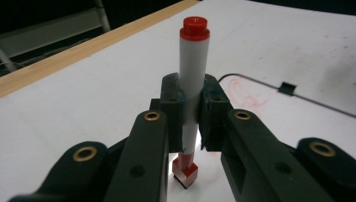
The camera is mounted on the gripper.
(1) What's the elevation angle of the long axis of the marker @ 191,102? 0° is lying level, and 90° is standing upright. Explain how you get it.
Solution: Ends: upper 198,17; lower 184,187
Axis, lower to upper (right, down, forward): [0.03, -0.87, -0.50]
Up: [-0.04, -0.72, -0.69]
Result: 76 deg.
